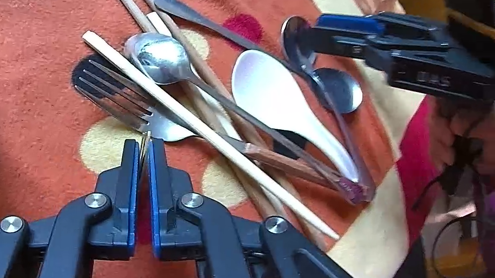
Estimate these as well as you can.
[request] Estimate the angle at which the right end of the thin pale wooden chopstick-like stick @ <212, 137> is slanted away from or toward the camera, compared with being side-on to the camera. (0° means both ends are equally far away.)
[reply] 10° away.
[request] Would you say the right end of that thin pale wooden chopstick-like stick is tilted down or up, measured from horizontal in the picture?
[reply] Down.
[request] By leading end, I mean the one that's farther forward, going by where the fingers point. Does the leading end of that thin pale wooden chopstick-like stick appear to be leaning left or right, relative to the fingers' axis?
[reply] Left.
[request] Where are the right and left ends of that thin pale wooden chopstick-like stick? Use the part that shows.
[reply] <337, 239> and <84, 32>
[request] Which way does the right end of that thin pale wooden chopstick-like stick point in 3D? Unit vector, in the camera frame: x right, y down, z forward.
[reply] x=0.76, y=0.62, z=0.22
